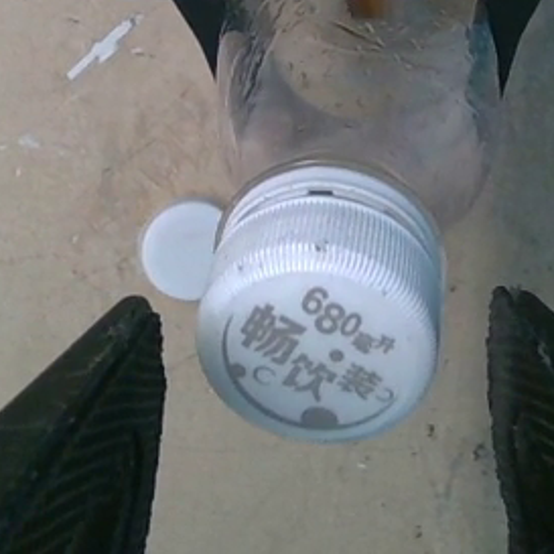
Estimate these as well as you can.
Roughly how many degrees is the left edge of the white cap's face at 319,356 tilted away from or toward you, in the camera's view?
6 degrees away
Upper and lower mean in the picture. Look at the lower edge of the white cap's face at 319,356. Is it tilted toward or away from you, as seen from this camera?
away
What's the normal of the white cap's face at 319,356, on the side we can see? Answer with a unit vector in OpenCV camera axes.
x=-0.13, y=0.58, z=-0.81
